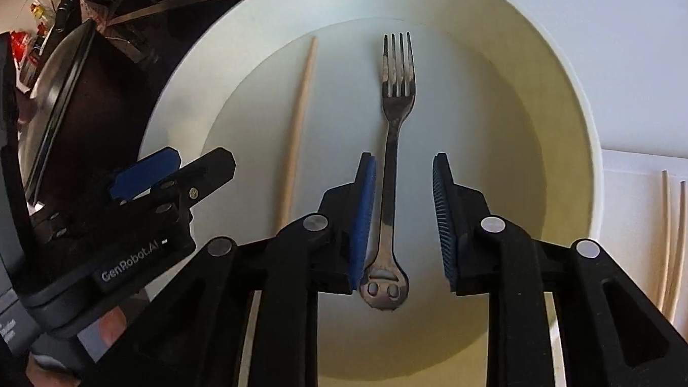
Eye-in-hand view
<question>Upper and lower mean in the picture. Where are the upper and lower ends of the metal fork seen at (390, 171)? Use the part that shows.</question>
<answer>(400, 32) and (382, 309)</answer>
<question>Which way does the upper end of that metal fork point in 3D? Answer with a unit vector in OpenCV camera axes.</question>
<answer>[0.10, -0.99, 0.13]</answer>
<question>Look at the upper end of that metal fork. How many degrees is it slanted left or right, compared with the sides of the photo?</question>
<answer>4° right</answer>
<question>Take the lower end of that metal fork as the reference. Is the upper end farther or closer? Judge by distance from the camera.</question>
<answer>Farther</answer>
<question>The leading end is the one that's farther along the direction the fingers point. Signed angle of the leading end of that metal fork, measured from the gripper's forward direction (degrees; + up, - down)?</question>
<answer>49</answer>
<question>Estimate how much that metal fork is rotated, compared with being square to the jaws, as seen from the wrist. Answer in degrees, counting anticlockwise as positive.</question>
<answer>-4</answer>
